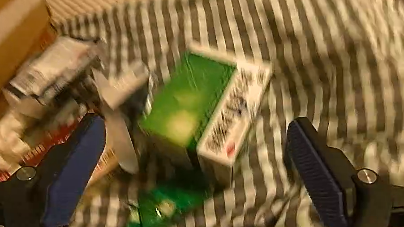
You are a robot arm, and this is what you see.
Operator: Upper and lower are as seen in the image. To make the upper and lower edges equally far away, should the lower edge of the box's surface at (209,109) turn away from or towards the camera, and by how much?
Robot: turn it away from the camera by 26 degrees
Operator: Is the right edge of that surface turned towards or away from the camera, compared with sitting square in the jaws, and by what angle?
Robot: towards by 6 degrees
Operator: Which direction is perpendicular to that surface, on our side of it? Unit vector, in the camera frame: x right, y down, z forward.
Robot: x=-0.09, y=-0.43, z=-0.90
